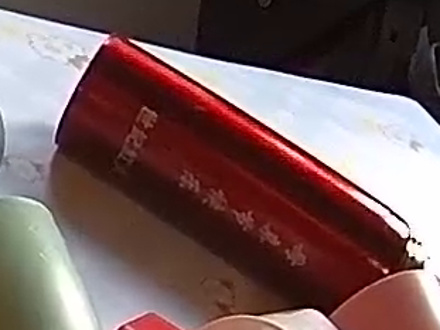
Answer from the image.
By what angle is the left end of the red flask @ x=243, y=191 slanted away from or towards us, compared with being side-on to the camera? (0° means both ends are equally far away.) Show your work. Ends: left x=74, y=91; right x=406, y=297
Axis, right to left (right, down, forward): [-0.87, -0.49, 0.01]
Result: towards us by 1 degree
